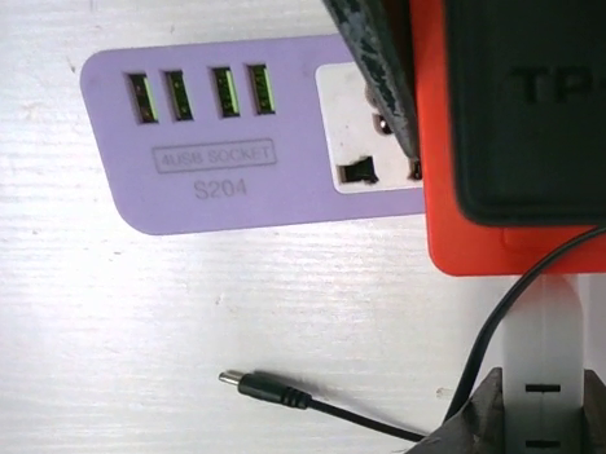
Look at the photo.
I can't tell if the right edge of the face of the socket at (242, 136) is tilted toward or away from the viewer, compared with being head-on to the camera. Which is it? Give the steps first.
Normal (right, down, forward): [-0.39, 0.10, -0.92]
Result: toward
